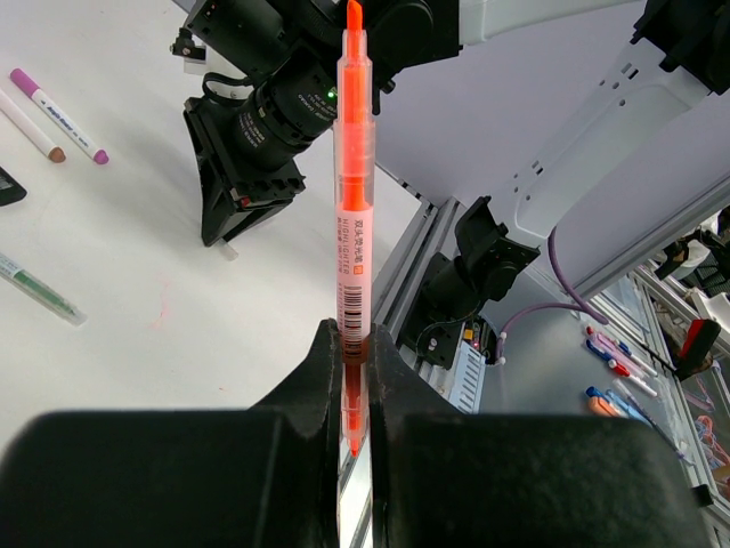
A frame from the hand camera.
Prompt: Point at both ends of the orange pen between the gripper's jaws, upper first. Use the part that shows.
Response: (355, 0) and (354, 454)

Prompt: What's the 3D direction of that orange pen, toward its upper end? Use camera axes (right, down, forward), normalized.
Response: [0.01, -0.92, -0.39]

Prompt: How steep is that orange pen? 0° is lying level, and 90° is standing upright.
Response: 53 deg

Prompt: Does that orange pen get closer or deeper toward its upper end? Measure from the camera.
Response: closer

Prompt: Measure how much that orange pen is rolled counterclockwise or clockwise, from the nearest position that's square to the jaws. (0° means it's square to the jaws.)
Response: 0 deg

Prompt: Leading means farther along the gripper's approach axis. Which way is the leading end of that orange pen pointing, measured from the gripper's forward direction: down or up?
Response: up

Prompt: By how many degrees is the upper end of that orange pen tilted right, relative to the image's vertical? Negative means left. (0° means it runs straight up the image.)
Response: 0

